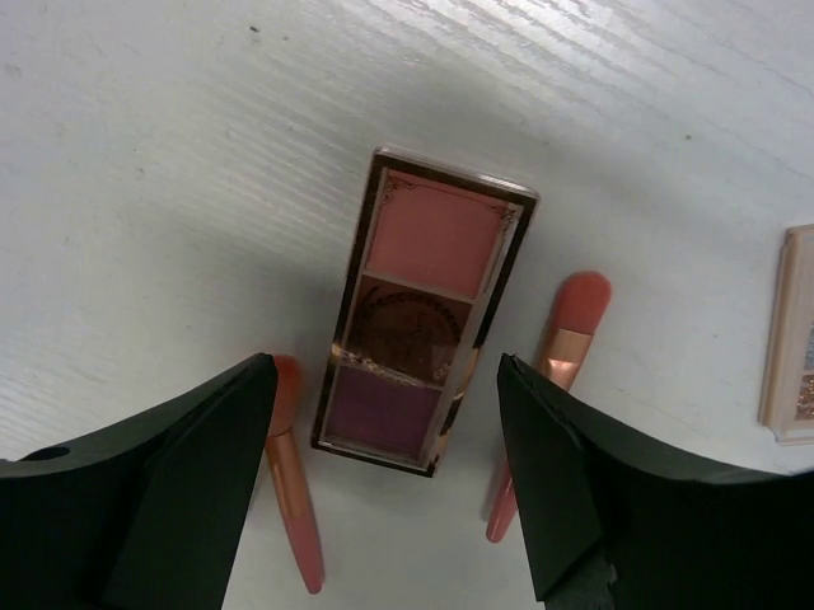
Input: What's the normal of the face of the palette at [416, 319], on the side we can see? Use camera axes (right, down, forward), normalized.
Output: (-0.06, 0.42, -0.91)
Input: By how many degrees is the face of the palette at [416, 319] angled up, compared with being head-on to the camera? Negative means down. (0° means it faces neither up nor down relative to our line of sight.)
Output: -26
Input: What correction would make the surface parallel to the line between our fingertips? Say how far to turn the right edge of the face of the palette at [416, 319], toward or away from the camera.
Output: turn it 3 degrees away from the camera
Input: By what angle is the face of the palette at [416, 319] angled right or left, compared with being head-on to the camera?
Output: 3 degrees left
